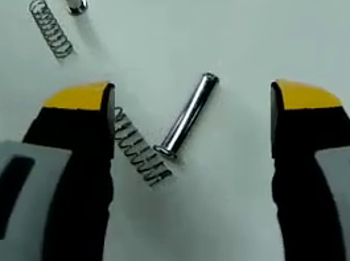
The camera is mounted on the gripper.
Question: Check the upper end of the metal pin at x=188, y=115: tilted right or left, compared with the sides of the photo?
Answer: right

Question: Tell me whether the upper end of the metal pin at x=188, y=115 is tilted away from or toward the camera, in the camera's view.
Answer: away

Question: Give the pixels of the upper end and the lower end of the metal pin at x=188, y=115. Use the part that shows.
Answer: x=212, y=74 and x=164, y=156

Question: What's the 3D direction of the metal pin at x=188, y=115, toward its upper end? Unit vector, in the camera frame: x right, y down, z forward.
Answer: [0.49, -0.86, 0.13]

